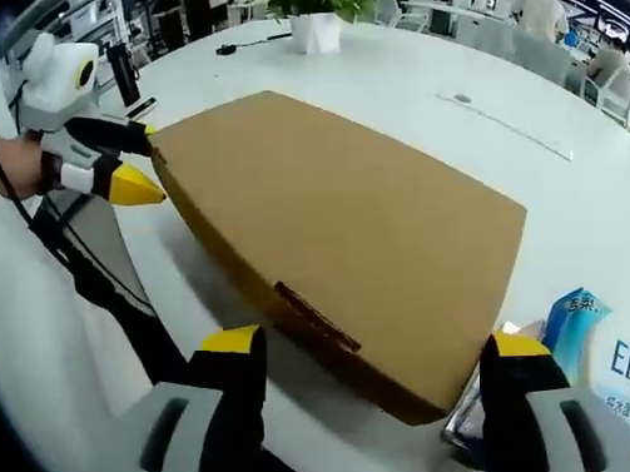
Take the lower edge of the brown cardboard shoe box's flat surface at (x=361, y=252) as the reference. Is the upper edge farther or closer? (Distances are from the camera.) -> farther
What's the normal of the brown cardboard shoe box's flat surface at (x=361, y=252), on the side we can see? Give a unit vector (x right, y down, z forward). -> x=-0.03, y=-0.67, z=-0.75
